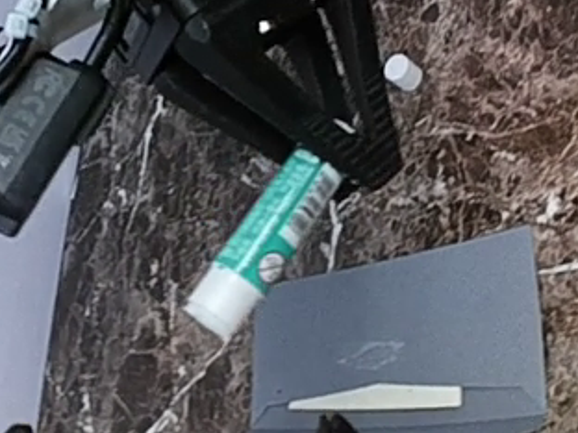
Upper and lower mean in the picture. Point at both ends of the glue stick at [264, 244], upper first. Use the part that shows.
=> [322, 161] and [204, 326]
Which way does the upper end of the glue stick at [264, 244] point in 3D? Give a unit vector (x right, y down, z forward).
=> x=0.55, y=-0.79, z=0.28
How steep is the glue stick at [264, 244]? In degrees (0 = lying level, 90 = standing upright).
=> 21°
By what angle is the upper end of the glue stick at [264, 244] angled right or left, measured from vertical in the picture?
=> 35° right
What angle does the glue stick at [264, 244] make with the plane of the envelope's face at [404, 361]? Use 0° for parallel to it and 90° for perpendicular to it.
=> 21°
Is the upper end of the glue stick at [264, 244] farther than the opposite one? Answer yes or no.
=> yes
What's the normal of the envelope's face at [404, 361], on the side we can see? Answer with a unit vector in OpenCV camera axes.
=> x=-0.63, y=-0.24, z=-0.74
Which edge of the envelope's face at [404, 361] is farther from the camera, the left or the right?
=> the left edge
